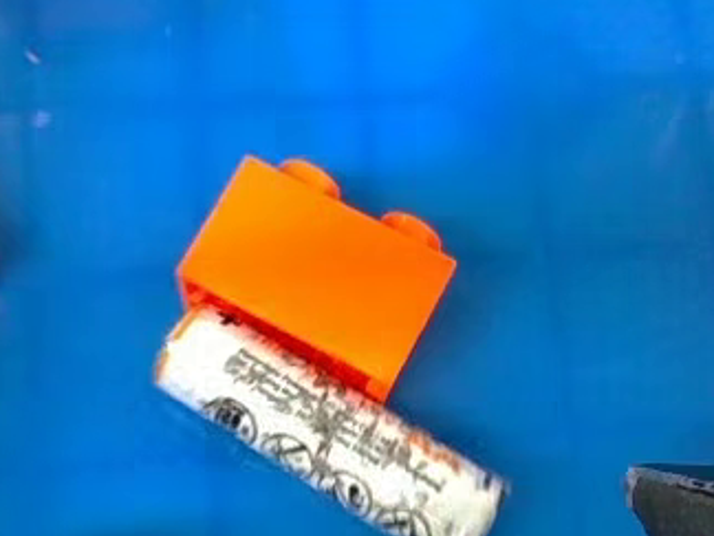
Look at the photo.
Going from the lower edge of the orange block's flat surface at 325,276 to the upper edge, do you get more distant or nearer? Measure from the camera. more distant
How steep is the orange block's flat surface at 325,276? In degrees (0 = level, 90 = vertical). 4 degrees
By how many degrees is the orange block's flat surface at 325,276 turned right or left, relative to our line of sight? right by 5 degrees
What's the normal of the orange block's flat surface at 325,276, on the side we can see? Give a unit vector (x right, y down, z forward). (0.12, -0.40, -0.91)
